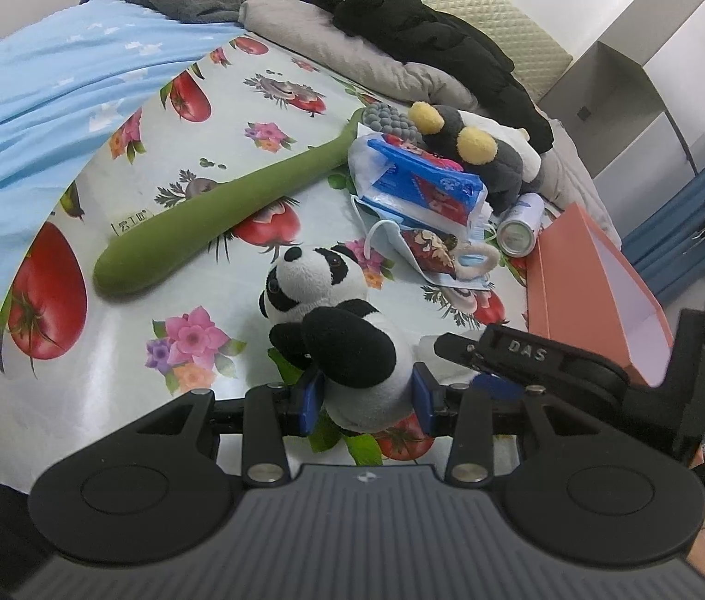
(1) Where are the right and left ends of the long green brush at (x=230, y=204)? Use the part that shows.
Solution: (x=375, y=137) and (x=96, y=288)
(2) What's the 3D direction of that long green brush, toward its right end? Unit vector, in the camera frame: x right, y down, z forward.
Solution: x=0.45, y=-0.55, z=0.70
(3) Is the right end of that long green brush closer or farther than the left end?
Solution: Farther
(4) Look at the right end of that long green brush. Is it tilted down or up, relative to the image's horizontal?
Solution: Up
